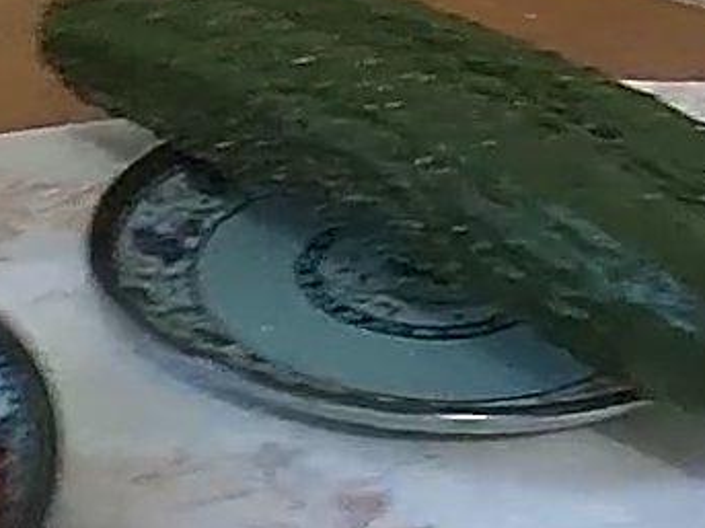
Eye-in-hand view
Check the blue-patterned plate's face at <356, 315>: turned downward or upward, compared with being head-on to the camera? up
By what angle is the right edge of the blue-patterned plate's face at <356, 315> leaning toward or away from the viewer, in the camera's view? 2° away
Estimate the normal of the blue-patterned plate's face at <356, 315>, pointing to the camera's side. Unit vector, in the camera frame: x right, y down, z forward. [0.01, -0.88, -0.48]
